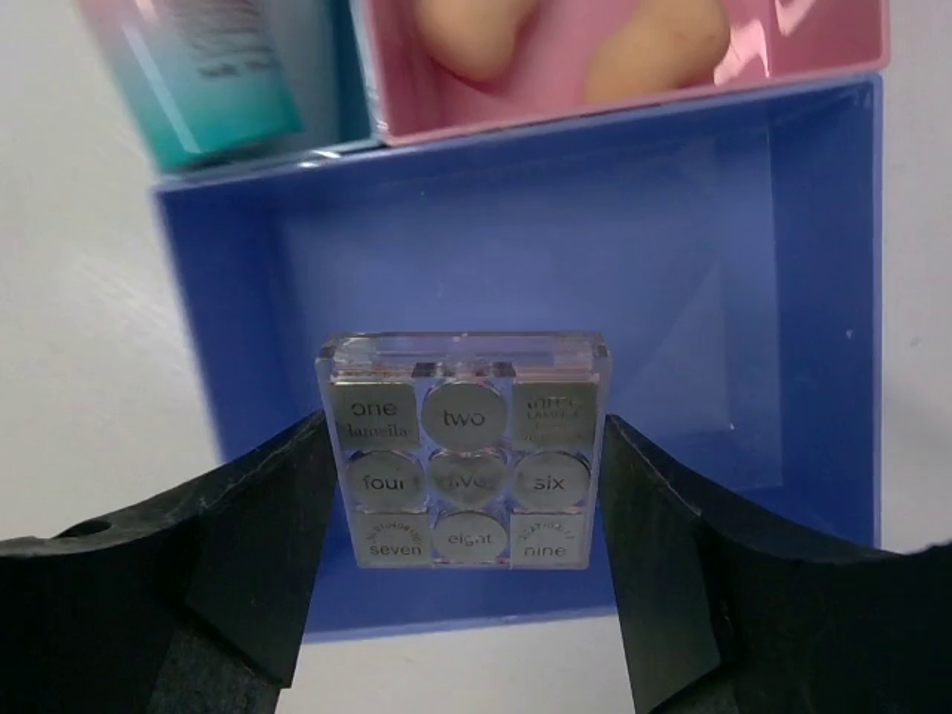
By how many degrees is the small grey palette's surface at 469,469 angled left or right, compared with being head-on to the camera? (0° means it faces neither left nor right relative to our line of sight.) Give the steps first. Normal (right, down, forward): x=-0.05, y=0.51, z=-0.86
Result: left by 4°
